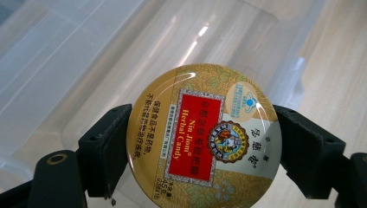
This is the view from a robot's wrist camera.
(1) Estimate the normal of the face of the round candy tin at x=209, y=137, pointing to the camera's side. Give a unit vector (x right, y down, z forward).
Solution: (-0.03, -0.14, -0.99)
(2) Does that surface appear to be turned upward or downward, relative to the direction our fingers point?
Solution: up
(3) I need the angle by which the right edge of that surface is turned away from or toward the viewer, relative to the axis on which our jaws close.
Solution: toward by 2°
